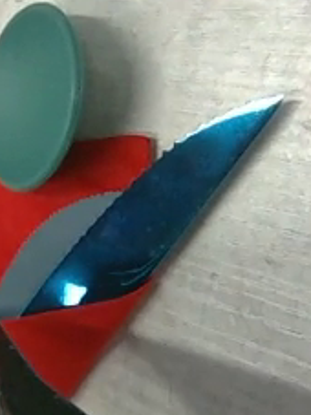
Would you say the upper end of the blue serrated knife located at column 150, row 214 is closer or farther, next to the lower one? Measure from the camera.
Closer.

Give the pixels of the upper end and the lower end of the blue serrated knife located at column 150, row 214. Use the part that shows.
column 271, row 89 and column 38, row 328

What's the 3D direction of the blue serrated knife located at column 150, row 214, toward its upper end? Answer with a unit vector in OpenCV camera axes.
[0.66, -0.70, -0.25]

